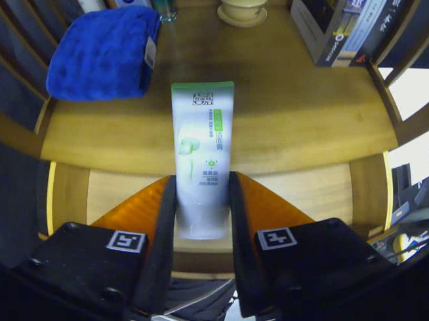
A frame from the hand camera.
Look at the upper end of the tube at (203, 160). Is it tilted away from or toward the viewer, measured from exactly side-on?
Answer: Toward
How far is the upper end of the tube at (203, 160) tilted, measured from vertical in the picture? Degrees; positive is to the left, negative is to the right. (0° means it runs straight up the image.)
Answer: -1
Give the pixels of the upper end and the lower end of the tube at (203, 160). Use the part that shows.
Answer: (205, 80) and (201, 239)
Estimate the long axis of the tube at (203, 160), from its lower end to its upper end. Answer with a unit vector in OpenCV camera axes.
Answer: (0.02, -0.98, -0.19)
